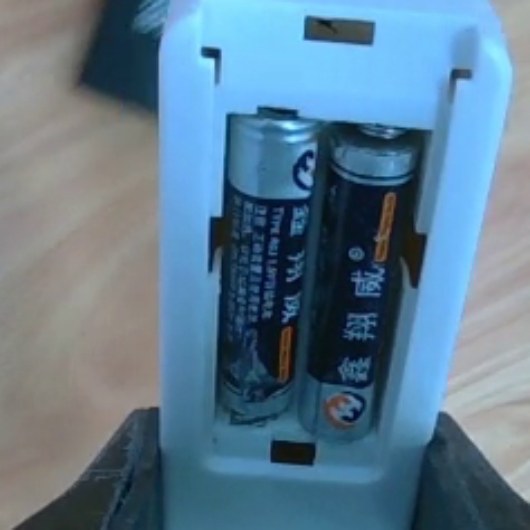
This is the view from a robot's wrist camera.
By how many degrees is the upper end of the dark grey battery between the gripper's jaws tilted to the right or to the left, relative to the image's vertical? 4 degrees to the right
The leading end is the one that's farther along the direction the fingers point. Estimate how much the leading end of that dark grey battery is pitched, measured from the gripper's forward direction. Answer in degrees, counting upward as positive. 73
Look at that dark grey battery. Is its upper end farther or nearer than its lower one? nearer
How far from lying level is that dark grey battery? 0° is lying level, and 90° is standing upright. 22 degrees
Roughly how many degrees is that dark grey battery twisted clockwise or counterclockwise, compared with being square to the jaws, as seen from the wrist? 4 degrees clockwise
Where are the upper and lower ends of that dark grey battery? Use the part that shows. (x=276, y=112) and (x=253, y=422)
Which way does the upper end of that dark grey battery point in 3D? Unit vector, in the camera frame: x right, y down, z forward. (0.06, -0.85, -0.52)
